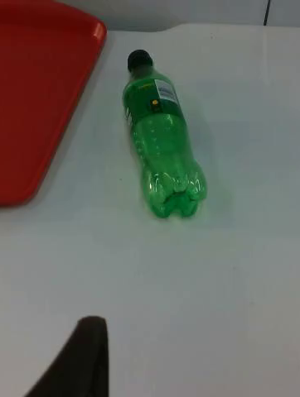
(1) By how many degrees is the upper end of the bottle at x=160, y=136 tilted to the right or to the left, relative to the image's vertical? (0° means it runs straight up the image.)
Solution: Left by 14°
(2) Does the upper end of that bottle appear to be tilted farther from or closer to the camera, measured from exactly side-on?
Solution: Farther
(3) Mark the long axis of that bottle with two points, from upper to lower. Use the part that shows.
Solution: x=138, y=49 and x=181, y=218
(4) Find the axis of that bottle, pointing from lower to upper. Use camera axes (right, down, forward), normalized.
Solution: [-0.18, -0.81, 0.55]
